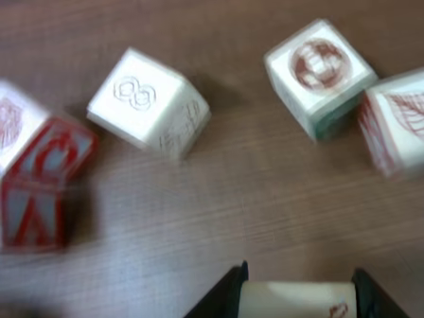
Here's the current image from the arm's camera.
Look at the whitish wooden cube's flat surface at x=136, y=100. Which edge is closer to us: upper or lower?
the lower edge

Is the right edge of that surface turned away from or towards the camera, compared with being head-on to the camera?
towards the camera

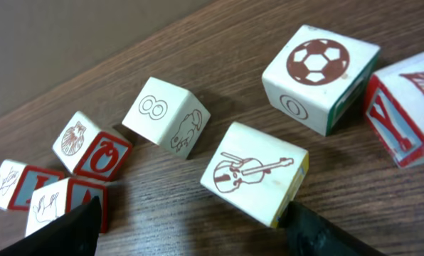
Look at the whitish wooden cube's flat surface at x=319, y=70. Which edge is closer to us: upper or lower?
the lower edge

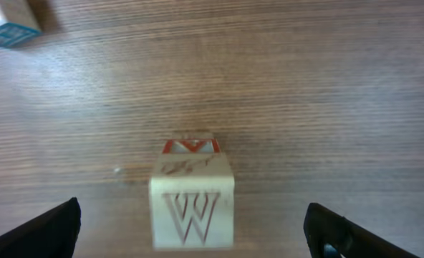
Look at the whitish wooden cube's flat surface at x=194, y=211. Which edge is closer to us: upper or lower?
the upper edge

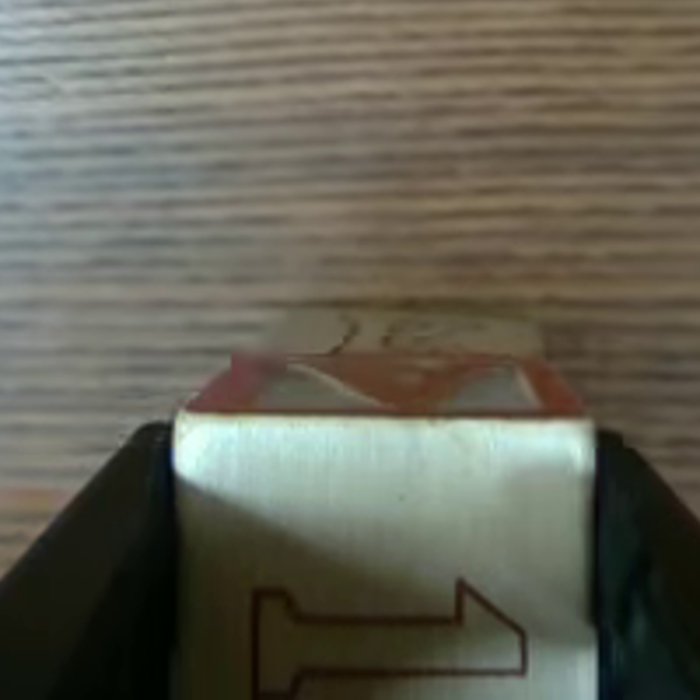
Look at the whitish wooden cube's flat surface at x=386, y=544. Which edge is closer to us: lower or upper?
the upper edge

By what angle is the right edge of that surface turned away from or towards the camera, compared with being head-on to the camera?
0°

